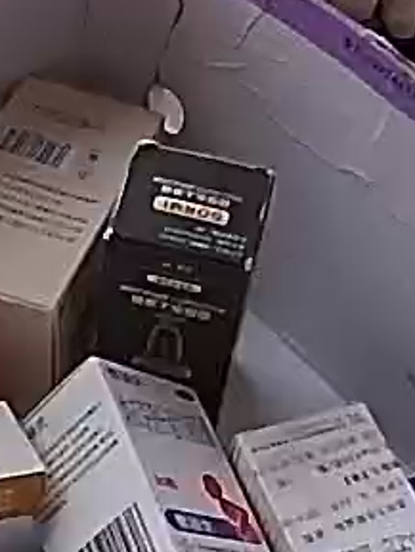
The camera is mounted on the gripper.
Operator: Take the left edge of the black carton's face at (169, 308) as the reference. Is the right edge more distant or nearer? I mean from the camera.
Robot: nearer
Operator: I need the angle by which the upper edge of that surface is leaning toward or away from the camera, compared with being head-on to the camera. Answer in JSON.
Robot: {"direction": "toward", "degrees": 43}
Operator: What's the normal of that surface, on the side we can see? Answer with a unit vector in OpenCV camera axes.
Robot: x=-0.11, y=0.66, z=-0.74
